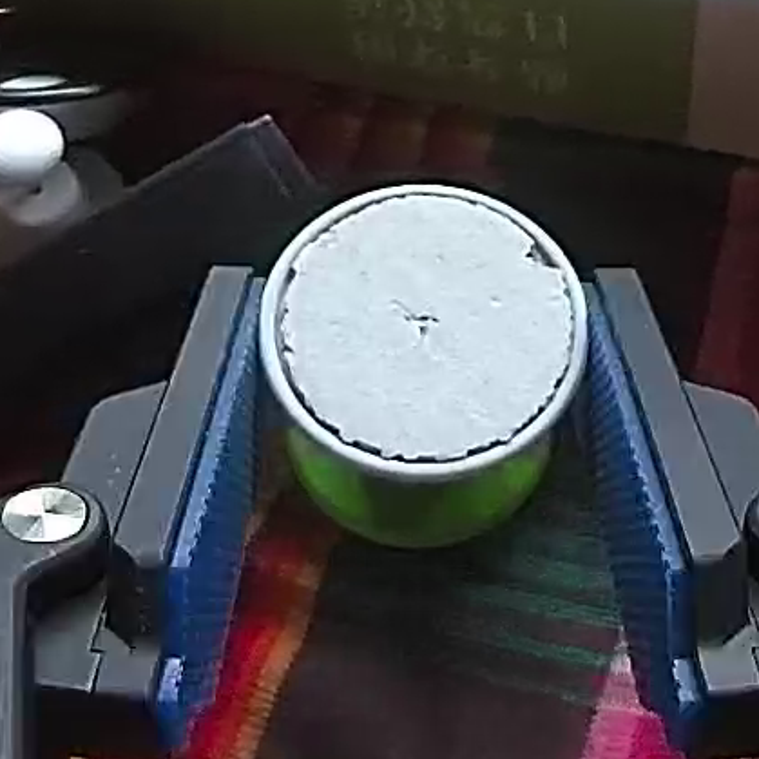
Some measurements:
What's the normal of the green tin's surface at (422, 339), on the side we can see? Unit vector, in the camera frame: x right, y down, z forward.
(-0.08, -0.43, -0.90)

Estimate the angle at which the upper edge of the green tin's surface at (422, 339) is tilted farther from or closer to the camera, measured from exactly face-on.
Farther by 28°.

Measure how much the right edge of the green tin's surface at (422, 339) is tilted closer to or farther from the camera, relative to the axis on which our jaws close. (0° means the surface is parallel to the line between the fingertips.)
Closer by 3°.

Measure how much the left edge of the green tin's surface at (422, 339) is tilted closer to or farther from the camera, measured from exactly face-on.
Farther by 3°.

